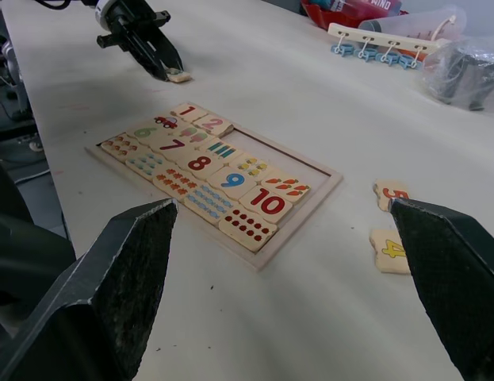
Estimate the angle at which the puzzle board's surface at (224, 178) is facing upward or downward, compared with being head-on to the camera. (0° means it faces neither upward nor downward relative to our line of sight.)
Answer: upward by 50 degrees
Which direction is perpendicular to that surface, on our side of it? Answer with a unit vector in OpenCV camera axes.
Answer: x=0.07, y=-0.74, z=-0.67
